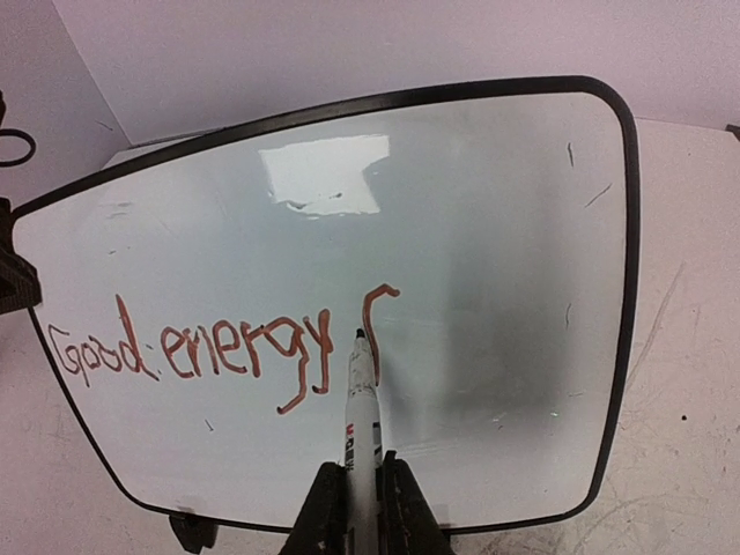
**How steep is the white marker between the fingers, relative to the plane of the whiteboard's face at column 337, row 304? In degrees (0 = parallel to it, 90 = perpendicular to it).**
81 degrees

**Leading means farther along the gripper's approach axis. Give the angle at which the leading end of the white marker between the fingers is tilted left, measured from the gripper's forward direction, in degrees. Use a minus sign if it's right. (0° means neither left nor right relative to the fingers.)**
0

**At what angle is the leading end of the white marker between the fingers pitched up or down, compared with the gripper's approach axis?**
7 degrees down

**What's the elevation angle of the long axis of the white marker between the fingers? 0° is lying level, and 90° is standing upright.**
31 degrees

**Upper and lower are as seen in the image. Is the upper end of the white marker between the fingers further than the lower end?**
Yep

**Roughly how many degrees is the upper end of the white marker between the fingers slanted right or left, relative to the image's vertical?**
1 degree left

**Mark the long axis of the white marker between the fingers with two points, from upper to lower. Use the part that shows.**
column 361, row 330 and column 364, row 554

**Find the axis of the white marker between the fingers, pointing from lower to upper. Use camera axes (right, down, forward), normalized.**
x=-0.02, y=-0.32, z=0.95

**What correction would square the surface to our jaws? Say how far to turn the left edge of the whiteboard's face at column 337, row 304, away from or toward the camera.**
Turn it 8 degrees toward the camera

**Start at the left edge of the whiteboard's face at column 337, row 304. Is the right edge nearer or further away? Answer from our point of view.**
Nearer

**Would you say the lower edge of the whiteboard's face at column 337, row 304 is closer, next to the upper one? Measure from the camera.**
Nope

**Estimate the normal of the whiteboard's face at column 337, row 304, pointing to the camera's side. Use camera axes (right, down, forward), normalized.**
x=-0.12, y=0.32, z=-0.94

